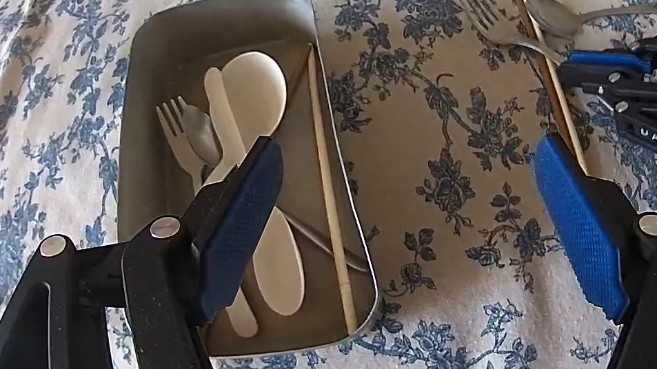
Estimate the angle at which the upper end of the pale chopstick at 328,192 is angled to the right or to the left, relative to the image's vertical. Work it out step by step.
Ends: upper 309,48; lower 355,334
Result: 9 degrees left
